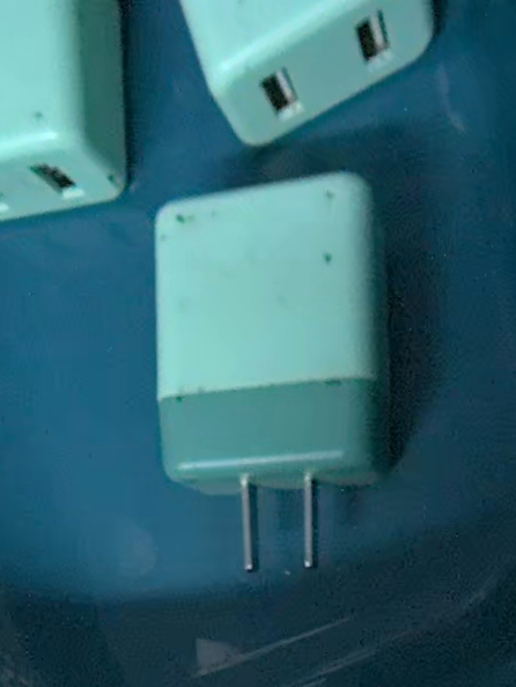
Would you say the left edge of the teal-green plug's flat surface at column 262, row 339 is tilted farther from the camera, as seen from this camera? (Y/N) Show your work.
Normal (right, down, forward): (-0.32, -0.26, -0.91)
Result: Y

